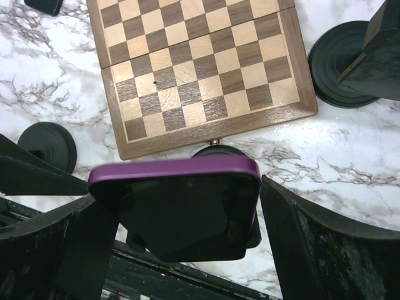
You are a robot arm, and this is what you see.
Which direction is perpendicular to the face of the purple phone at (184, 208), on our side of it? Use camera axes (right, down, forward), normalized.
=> (0.01, 0.76, -0.65)
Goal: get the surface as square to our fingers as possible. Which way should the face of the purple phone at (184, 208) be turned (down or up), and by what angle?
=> 0 degrees
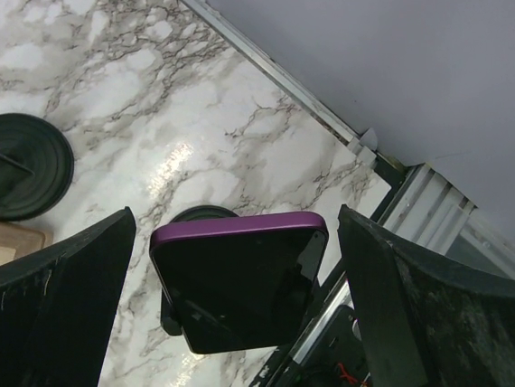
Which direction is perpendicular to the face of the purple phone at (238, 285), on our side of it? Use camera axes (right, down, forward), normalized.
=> (0.17, 0.76, -0.63)
